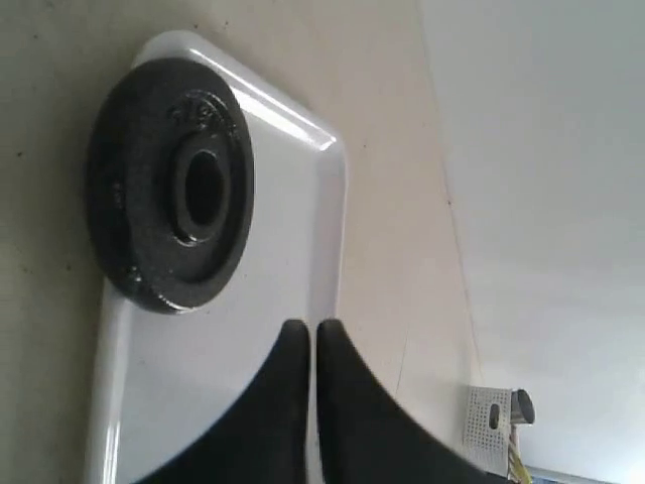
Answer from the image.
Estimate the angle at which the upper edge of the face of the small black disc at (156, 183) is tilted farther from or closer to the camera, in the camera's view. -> 0°
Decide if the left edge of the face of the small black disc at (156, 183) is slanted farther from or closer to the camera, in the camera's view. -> Closer
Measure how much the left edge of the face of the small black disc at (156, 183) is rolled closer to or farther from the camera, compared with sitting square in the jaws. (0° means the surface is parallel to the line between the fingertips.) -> 71° closer
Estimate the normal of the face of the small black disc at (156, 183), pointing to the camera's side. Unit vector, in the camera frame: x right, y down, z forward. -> [0.95, 0.04, -0.30]
